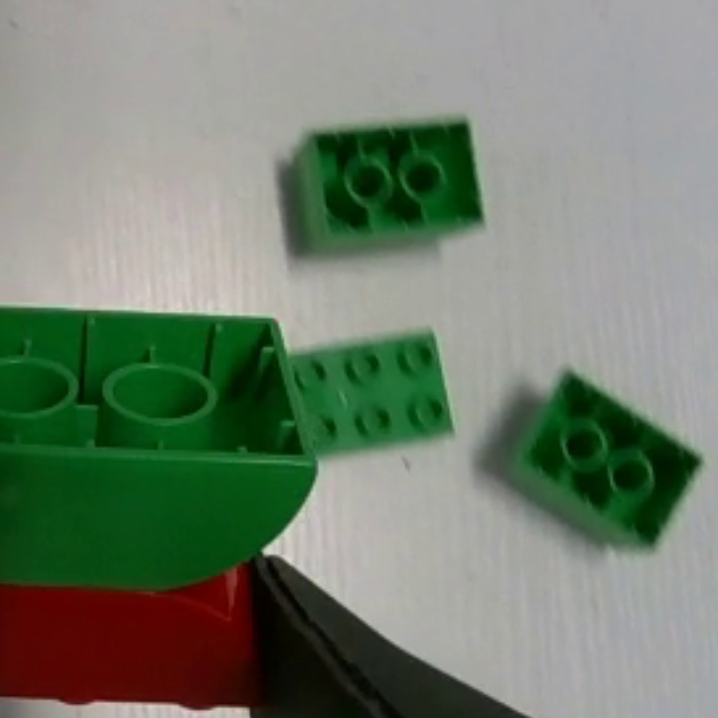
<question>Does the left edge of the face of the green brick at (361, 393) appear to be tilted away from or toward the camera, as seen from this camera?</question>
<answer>toward</answer>
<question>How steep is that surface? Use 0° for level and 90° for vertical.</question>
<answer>0 degrees</answer>
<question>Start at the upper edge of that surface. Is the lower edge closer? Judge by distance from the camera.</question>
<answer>yes</answer>
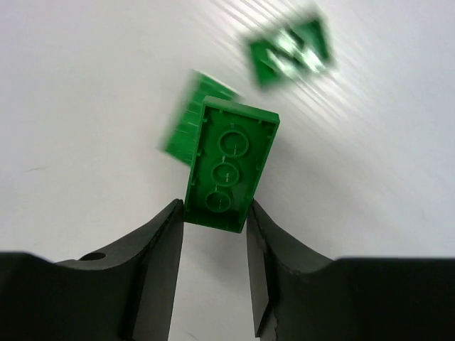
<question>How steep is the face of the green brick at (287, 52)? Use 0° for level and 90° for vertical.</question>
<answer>0 degrees</answer>
